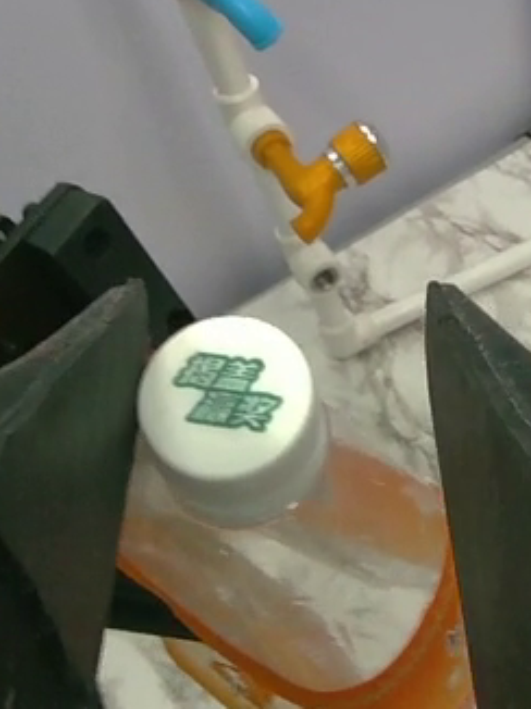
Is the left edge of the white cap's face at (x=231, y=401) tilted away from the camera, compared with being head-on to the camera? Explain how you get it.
Normal (right, down, forward): x=-0.12, y=-0.40, z=-0.91
Result: Yep

